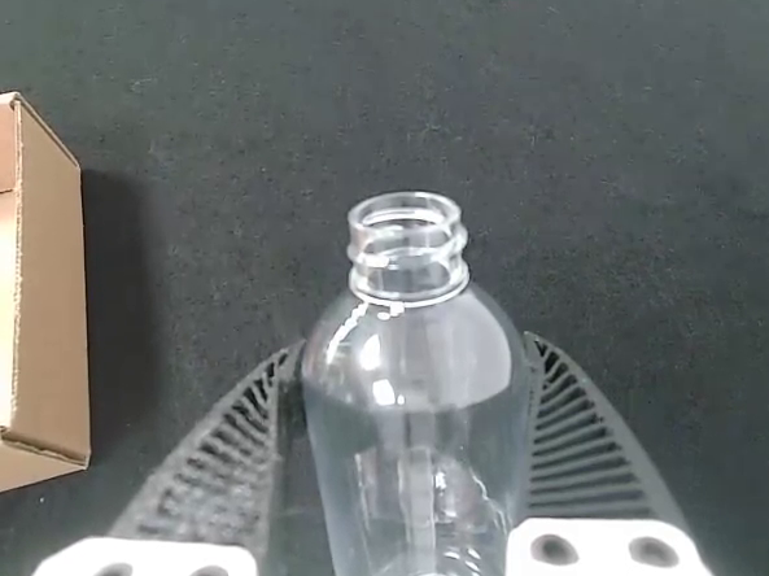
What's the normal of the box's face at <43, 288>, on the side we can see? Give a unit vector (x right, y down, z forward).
[0.96, -0.27, 0.04]
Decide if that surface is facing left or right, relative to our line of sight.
Right
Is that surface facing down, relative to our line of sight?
No
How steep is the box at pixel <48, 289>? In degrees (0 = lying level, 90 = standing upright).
3 deg
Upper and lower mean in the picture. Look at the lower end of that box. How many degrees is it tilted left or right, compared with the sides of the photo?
2 deg right
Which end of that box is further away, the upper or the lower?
Upper
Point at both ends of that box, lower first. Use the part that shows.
<57, 482> and <40, 95>
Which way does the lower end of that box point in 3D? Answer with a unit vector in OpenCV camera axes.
[0.27, 0.88, -0.40]
